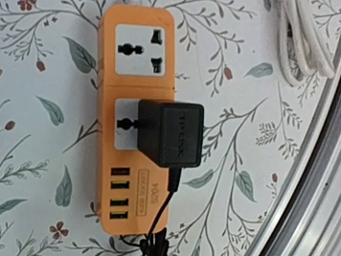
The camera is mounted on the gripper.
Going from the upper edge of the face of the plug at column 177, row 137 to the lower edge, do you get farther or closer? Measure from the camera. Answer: Farther.
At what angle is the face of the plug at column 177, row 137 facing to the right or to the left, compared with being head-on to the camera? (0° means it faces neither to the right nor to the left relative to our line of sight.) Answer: 20 degrees right.
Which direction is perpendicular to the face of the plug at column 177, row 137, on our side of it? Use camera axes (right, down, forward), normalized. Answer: [0.31, 0.11, -0.94]
